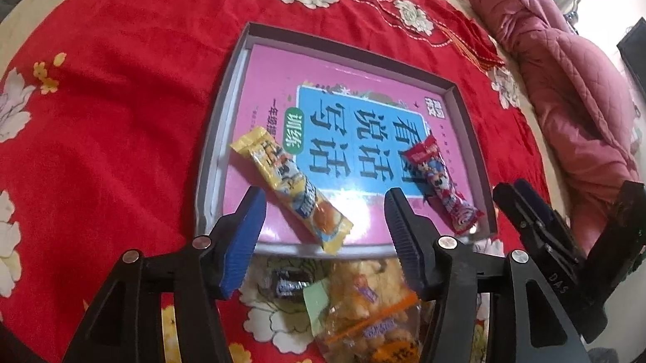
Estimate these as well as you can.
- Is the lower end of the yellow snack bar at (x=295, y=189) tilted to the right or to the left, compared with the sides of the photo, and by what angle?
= 40 degrees right
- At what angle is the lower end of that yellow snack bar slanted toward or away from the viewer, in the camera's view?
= 6 degrees toward
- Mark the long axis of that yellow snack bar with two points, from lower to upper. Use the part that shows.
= (x=344, y=245) and (x=248, y=129)
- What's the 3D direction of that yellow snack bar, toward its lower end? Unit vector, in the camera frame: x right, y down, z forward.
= (0.65, 0.76, -0.05)
